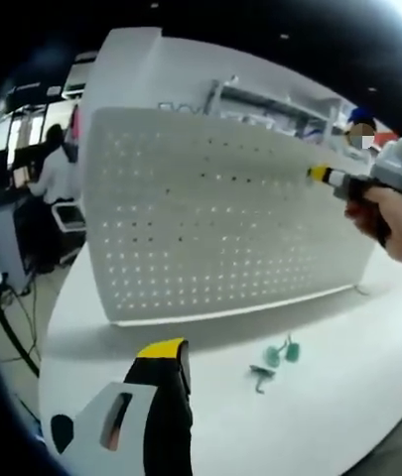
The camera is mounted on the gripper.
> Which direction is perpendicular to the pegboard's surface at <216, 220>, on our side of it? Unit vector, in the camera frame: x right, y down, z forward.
x=0.18, y=0.41, z=-0.90
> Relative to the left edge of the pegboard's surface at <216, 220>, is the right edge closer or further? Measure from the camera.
Further
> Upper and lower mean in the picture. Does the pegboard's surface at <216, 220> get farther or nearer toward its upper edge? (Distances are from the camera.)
Nearer
